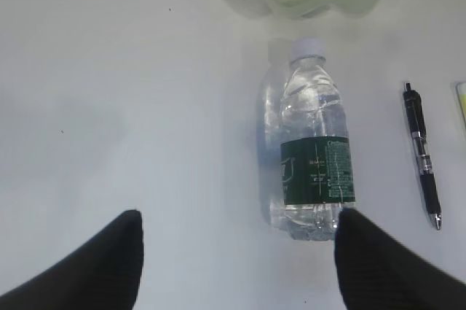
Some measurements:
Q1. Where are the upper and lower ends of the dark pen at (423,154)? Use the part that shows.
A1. (408,83) and (437,230)

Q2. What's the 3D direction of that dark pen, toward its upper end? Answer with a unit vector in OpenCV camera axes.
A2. (-0.10, -0.99, 0.14)

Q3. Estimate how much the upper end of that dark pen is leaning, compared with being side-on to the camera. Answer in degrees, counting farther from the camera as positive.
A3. 4

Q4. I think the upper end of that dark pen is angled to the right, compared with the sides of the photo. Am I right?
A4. Nope.

